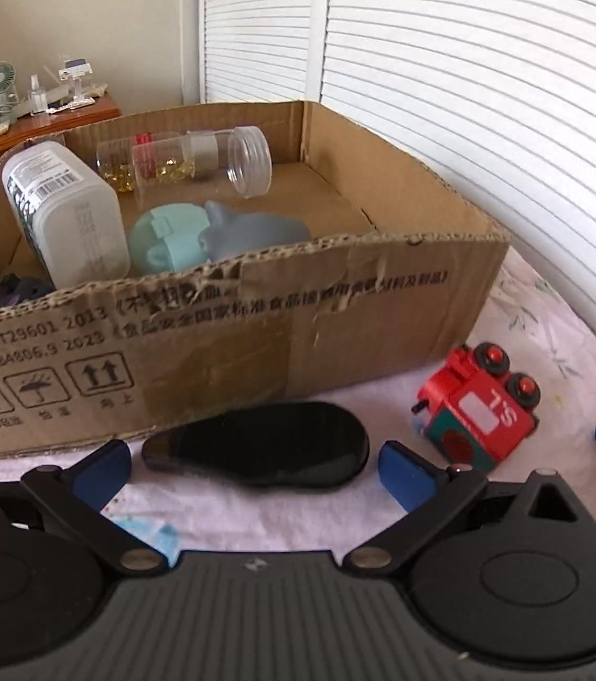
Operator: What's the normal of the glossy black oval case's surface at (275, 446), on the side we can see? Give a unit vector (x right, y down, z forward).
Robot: x=0.09, y=-0.67, z=-0.74
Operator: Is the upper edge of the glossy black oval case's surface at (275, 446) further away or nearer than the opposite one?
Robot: further away
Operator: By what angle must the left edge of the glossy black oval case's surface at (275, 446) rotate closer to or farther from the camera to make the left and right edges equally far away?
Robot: turn it 4° farther from the camera
